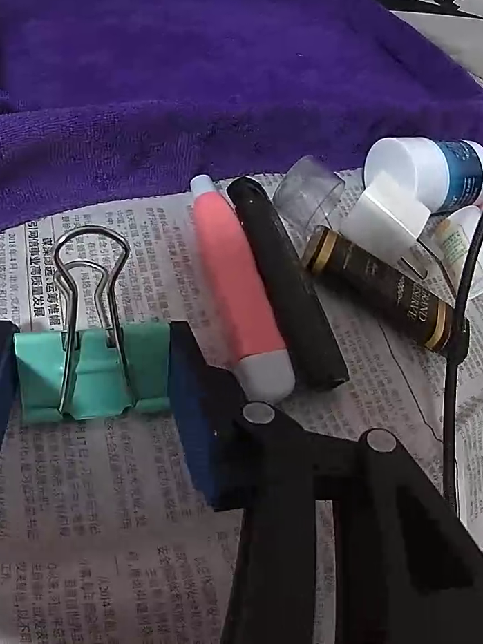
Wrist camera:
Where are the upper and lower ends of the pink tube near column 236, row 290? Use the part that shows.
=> column 196, row 177 and column 270, row 404
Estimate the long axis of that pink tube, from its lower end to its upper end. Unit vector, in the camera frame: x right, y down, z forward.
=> [-0.29, -0.89, 0.36]
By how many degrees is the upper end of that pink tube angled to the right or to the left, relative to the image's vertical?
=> To the left by 18°
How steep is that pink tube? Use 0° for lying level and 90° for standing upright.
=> 1°
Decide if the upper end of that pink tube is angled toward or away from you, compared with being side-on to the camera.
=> Away from me
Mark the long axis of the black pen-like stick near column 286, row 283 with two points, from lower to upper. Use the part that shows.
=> column 326, row 392 and column 239, row 178
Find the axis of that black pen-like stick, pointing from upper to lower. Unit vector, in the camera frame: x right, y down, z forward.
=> [0.31, 0.89, -0.33]
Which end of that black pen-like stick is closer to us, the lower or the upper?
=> The lower end
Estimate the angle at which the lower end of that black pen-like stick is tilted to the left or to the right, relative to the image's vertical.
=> To the right by 22°
